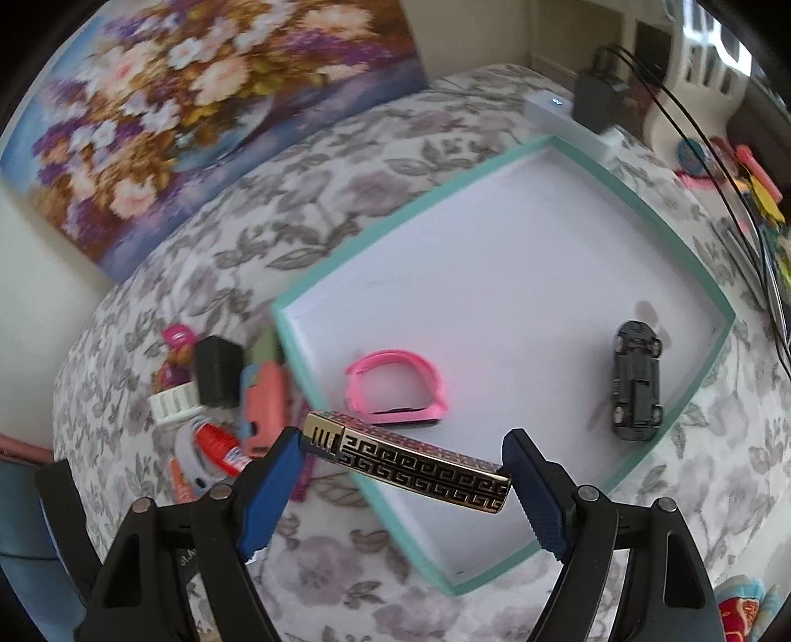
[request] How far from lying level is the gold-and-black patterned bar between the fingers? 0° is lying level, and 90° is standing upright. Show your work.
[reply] Ends: right 508,493; left 304,423
Axis, left to right (right, down, forward): x=0.94, y=0.30, z=-0.18
Up: x=-0.23, y=-0.36, z=-0.90
Result: 10 degrees
